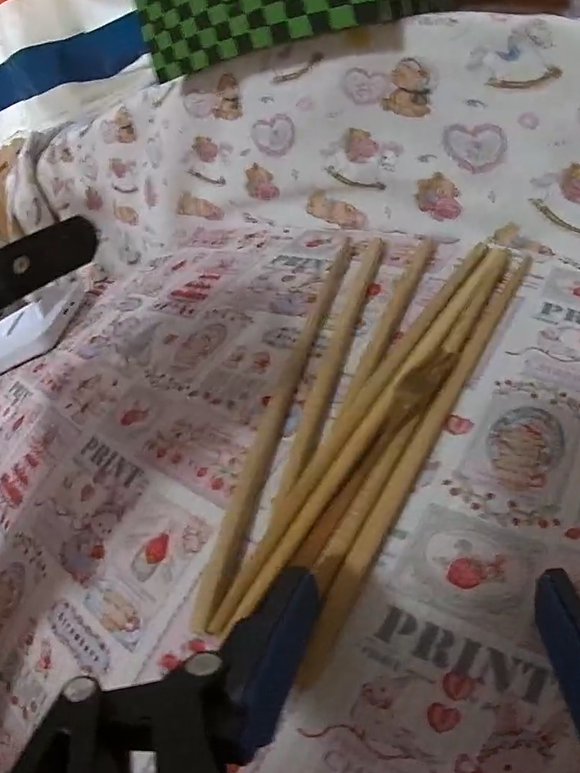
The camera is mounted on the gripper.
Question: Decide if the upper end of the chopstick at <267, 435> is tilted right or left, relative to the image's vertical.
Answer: right

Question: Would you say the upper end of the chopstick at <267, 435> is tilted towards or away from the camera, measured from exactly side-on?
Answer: away

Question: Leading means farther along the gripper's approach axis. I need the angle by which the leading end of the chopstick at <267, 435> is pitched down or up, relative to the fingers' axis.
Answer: up by 40 deg

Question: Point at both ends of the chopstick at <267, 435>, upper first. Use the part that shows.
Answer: <352, 244> and <203, 634>

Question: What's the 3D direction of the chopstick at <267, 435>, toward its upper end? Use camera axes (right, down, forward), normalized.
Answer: [0.29, -0.71, 0.64]

